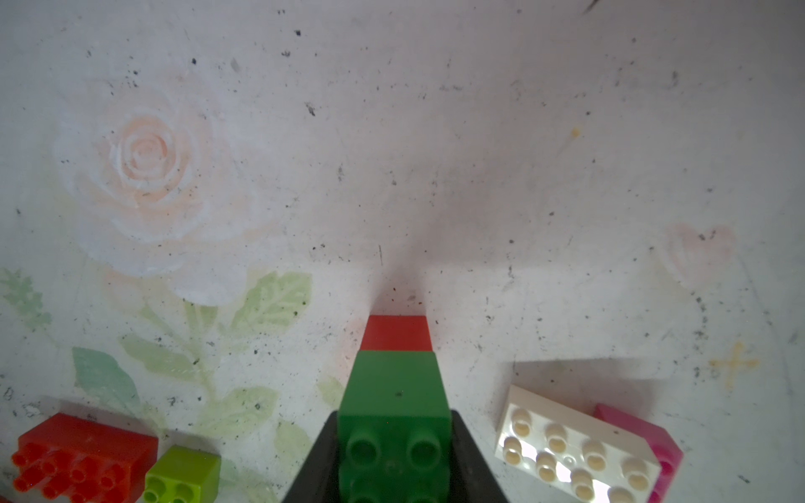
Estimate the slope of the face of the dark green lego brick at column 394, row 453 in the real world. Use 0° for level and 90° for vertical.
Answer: 12 degrees
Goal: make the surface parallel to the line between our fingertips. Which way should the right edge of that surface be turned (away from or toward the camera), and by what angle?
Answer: turn it toward the camera by 1 degree
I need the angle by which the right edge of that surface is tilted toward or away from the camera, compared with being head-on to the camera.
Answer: away from the camera by 1 degree
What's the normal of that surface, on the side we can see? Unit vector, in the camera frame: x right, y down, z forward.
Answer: (0.03, -0.03, -1.00)
